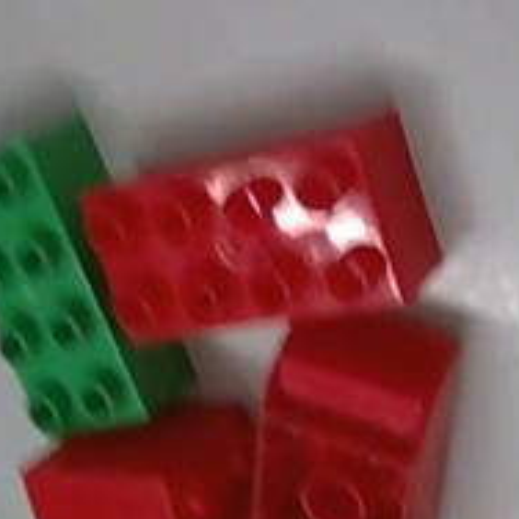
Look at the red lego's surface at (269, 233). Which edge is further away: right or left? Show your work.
Normal (right, down, forward): x=-0.48, y=0.37, z=-0.79
Result: left
